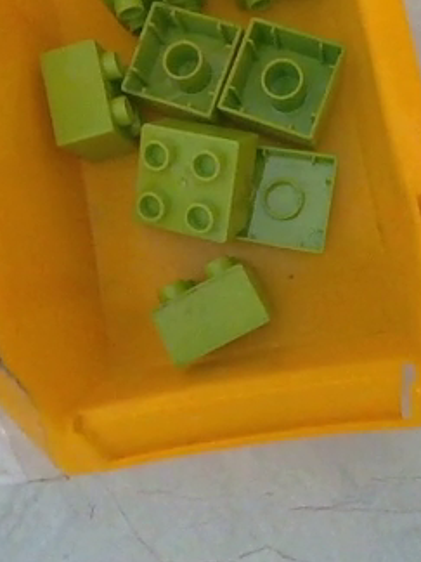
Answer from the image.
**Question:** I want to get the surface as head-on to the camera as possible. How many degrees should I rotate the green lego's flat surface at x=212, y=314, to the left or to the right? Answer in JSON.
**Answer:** {"turn": "right", "degrees": 9}

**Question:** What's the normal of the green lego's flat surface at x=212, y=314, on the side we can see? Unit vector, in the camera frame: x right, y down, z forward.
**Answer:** (-0.16, 0.01, -0.99)

